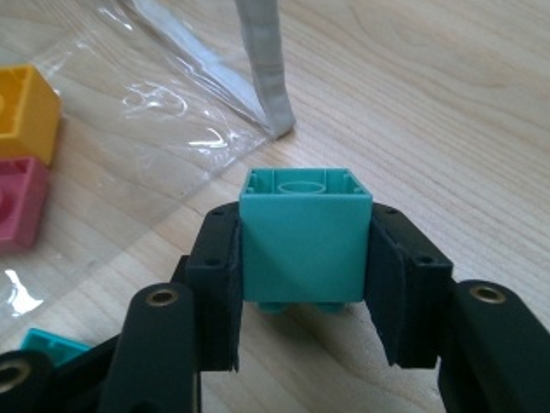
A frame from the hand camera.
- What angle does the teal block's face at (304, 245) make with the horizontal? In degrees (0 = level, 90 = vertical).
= 35°.
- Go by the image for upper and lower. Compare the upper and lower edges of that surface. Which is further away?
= Lower.
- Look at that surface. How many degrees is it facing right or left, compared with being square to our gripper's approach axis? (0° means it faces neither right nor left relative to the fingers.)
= Left by 3°.
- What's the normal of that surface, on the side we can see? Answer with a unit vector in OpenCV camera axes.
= (-0.02, 0.18, -0.98)
